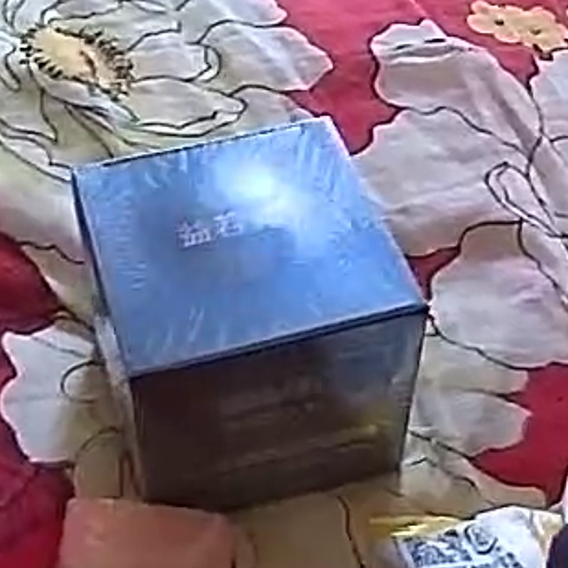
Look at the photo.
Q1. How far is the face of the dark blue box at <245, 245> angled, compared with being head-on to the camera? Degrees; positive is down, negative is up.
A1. -42

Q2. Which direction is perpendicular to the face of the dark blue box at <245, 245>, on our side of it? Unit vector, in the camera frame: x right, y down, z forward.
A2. x=0.02, y=-0.64, z=-0.76

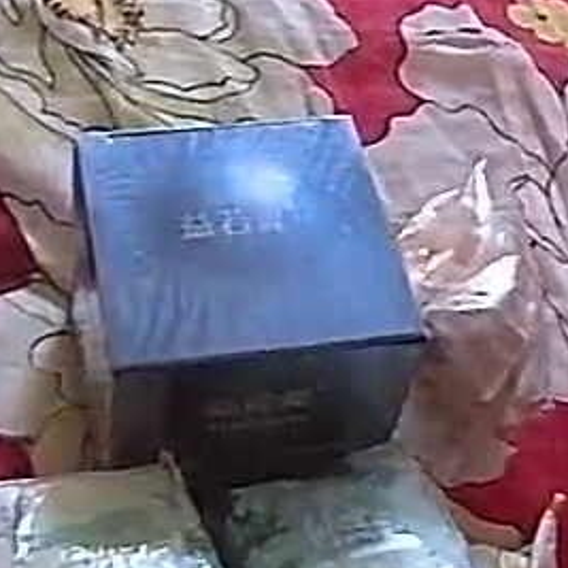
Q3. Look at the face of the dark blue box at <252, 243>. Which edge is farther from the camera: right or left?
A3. the right edge

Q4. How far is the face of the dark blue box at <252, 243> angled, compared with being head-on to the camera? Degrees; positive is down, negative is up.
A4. -39

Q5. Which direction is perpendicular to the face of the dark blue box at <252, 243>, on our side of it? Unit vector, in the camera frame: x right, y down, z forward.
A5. x=0.13, y=-0.60, z=-0.79

